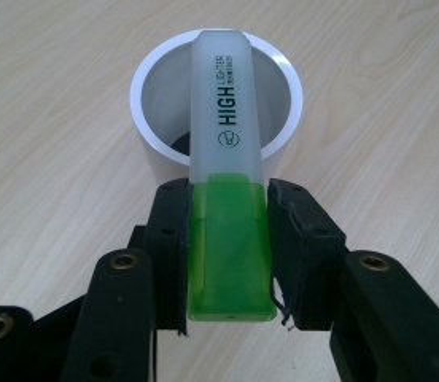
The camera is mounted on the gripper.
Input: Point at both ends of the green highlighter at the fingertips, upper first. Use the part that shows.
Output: (217,30) and (231,321)
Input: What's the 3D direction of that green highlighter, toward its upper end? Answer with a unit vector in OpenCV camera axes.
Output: x=-0.03, y=-0.88, z=0.47
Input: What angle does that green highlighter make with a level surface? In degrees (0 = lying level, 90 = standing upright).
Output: 5 deg.
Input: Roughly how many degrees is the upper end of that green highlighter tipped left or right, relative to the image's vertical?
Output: Left by 3 deg.
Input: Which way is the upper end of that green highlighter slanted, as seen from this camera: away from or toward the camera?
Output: Away.
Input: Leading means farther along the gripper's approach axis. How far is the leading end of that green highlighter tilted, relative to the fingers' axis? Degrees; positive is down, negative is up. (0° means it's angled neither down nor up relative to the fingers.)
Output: -44
